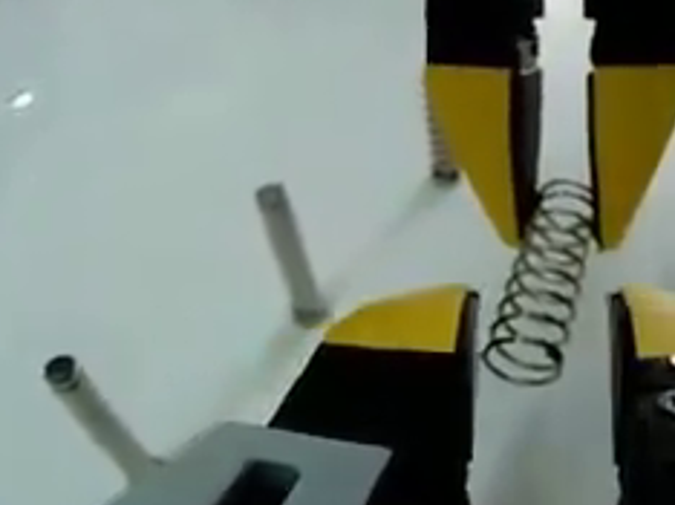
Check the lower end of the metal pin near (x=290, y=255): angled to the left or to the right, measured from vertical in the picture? to the right
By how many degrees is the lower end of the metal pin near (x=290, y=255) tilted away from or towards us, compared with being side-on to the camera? away from us by 39°
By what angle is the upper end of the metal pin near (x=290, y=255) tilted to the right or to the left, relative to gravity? 0°
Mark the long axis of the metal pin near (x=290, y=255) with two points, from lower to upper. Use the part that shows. (x=316, y=324) and (x=268, y=184)
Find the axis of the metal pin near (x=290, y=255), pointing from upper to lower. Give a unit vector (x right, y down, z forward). x=0.19, y=0.75, z=0.64
